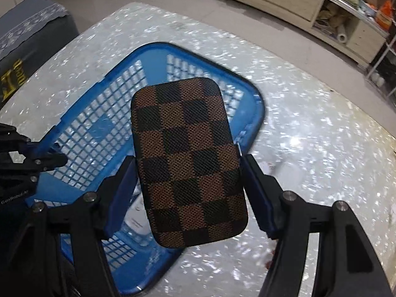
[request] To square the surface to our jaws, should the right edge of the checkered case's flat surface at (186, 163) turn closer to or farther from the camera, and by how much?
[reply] 0 degrees.
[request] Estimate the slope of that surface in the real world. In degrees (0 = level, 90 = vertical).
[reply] 16 degrees.
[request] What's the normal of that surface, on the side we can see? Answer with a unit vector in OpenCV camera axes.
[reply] [0.05, -0.09, -0.99]
